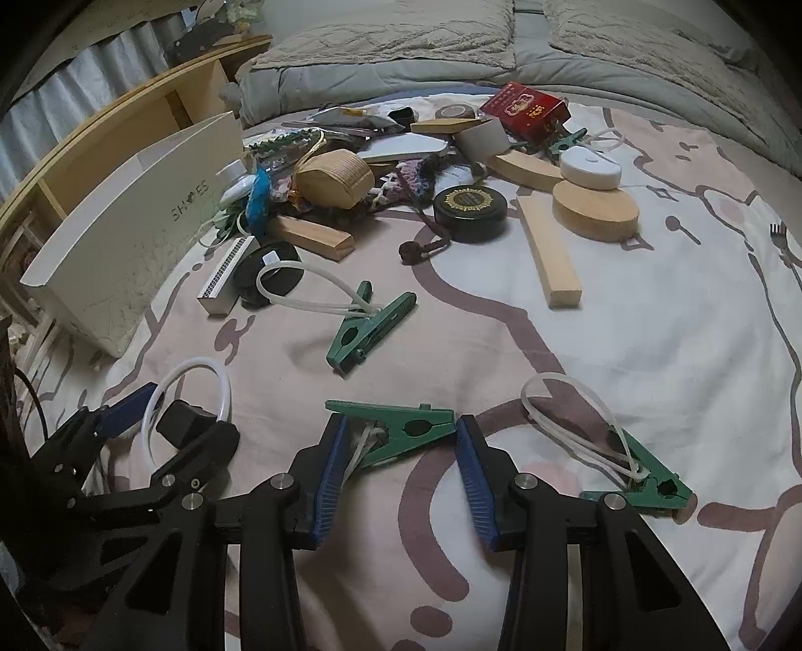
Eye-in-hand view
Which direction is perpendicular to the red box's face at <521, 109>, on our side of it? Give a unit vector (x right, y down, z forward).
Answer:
[-0.71, -0.22, -0.67]
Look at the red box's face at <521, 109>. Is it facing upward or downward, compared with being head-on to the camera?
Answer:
Upward.
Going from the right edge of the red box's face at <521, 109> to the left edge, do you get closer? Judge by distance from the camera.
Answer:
No.
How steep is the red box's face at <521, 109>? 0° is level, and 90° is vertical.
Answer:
37°.
